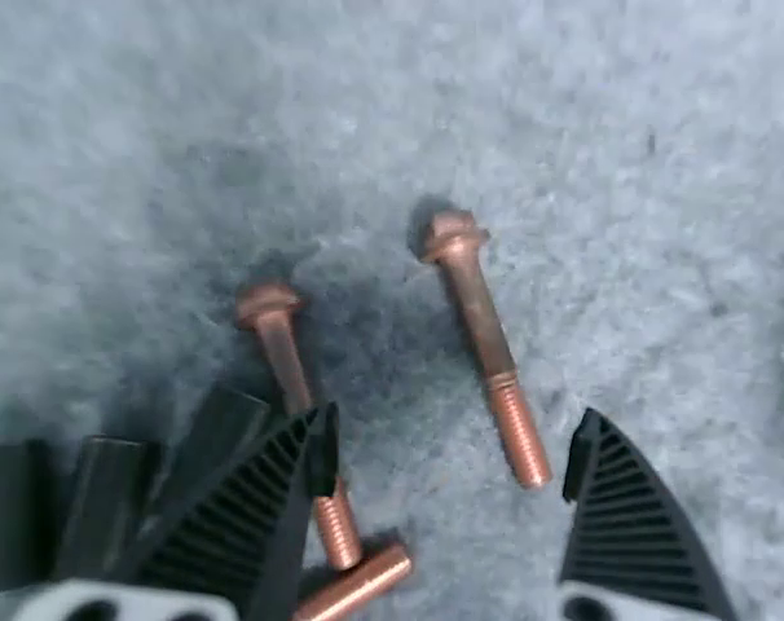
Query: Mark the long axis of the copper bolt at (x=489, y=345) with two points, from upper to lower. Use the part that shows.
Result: (x=445, y=210) and (x=537, y=487)
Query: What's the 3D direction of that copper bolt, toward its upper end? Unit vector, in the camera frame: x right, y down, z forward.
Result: (-0.30, -0.95, 0.12)
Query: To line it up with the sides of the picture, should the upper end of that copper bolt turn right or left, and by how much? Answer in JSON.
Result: {"turn": "right", "degrees": 18}
